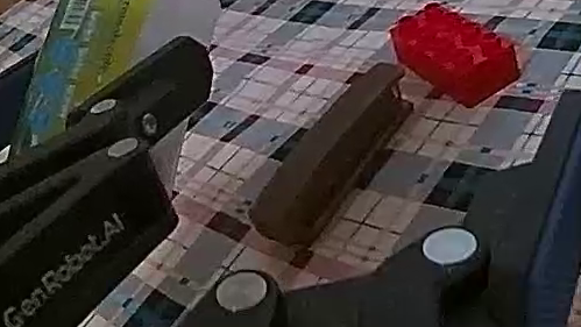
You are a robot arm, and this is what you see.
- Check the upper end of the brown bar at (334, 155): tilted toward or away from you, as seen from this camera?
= Away
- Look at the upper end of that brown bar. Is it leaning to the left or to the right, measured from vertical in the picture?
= Right
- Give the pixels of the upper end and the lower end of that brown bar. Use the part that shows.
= (399, 68) and (271, 243)
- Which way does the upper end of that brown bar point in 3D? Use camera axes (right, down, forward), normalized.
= [0.55, -0.67, 0.49]
